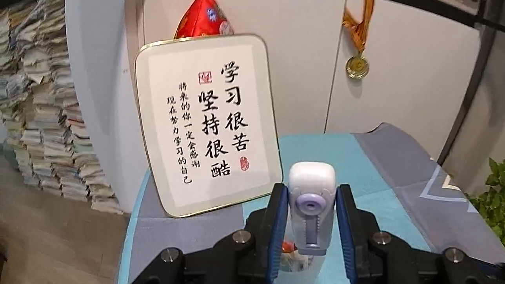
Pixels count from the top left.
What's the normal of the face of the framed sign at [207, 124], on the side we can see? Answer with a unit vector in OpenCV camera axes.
x=0.28, y=0.14, z=-0.95

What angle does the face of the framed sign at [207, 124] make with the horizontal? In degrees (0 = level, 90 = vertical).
64°

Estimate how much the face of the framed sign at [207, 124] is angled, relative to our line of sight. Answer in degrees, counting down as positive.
4

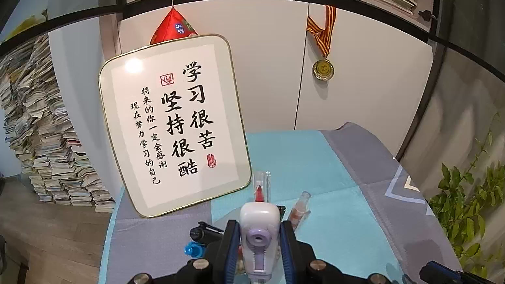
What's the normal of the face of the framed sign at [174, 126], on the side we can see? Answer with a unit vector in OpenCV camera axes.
x=0.36, y=0.14, z=-0.92

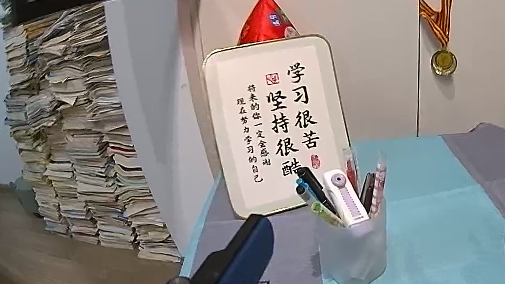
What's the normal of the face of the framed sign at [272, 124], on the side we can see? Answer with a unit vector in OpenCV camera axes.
x=0.00, y=-0.01, z=-1.00

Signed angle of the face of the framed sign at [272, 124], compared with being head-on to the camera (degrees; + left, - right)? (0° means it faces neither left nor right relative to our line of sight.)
-4

